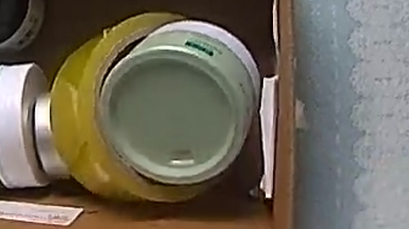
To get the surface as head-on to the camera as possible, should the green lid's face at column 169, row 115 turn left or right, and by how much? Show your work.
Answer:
Normal (right, down, forward): x=-0.20, y=0.30, z=-0.93
Result: Turn it 15 deg right.
